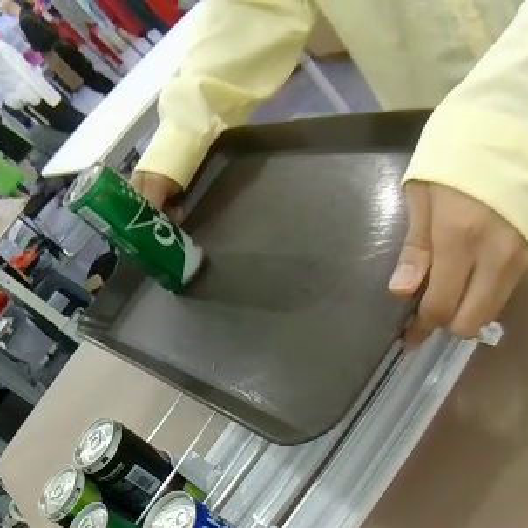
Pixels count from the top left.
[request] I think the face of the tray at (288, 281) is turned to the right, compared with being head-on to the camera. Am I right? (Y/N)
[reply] N
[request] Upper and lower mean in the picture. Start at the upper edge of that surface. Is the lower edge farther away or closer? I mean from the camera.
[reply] closer
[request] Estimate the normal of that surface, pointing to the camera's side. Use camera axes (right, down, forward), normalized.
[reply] [-0.60, -0.60, -0.54]
